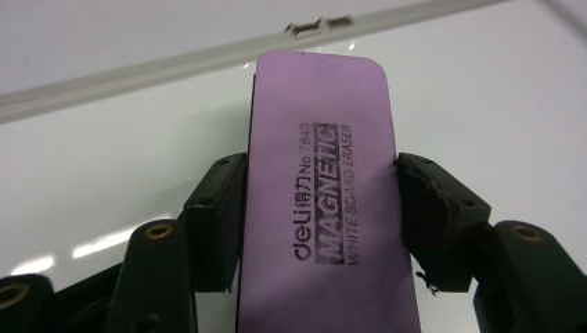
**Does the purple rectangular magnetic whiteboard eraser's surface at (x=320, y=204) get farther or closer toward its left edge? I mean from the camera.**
closer

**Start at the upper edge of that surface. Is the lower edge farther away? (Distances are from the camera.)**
no

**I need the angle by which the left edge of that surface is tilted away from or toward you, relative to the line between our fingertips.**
7° toward me

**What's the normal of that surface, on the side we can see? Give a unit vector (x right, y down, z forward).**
(0.12, -0.41, -0.91)

